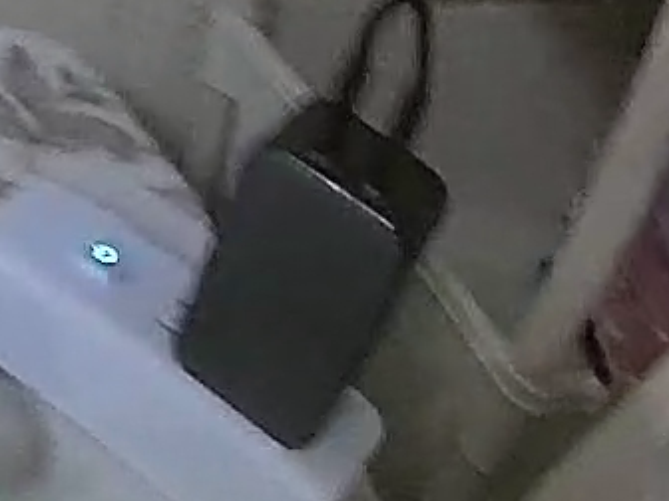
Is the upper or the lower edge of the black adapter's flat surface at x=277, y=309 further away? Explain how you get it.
Normal (right, down, forward): [-0.30, 0.42, -0.86]
Result: the lower edge

